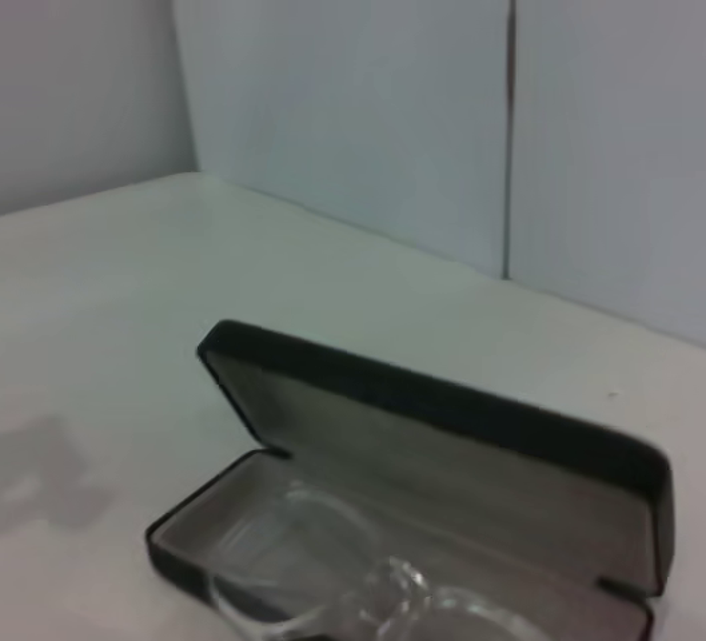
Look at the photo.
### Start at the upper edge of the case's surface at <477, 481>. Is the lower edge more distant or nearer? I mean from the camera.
More distant

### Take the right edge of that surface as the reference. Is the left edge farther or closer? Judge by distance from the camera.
Farther

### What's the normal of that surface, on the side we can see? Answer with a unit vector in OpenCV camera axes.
[-0.49, 0.73, -0.48]

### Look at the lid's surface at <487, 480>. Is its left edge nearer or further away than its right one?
Further away

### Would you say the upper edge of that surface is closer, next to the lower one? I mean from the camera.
Yep

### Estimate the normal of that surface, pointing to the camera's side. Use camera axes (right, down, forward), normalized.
[-0.49, 0.74, -0.46]

